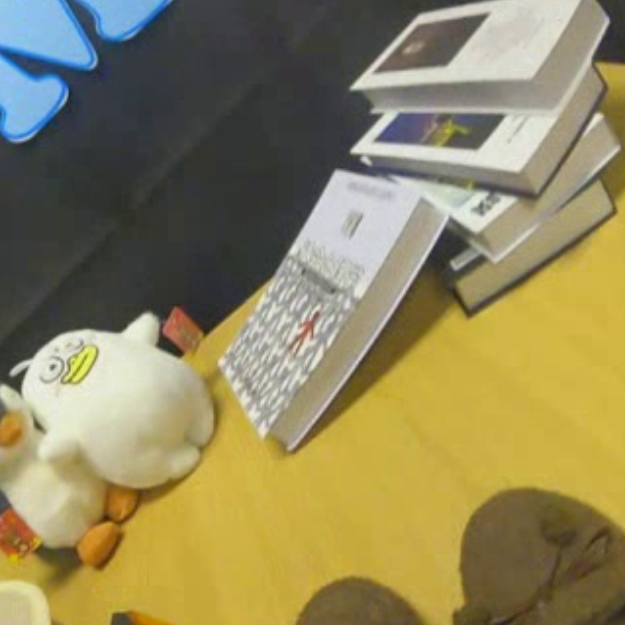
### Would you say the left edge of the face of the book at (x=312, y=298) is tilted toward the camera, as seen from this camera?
No.

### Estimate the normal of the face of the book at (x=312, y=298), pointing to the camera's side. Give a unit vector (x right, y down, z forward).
(-0.75, -0.46, -0.47)

